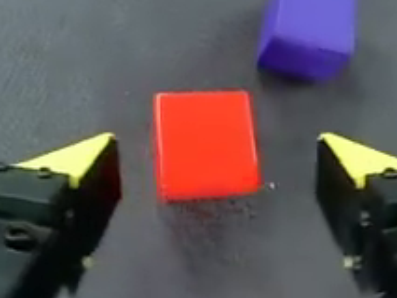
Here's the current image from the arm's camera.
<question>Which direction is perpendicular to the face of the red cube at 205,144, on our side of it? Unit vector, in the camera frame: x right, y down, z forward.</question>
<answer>x=0.10, y=-0.14, z=-0.99</answer>
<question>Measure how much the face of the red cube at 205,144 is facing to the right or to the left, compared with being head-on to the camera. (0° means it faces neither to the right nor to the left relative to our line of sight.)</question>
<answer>to the right by 7 degrees</answer>
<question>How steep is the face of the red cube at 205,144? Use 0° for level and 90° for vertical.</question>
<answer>3 degrees</answer>
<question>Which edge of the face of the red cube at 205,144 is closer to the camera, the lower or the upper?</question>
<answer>the lower edge</answer>
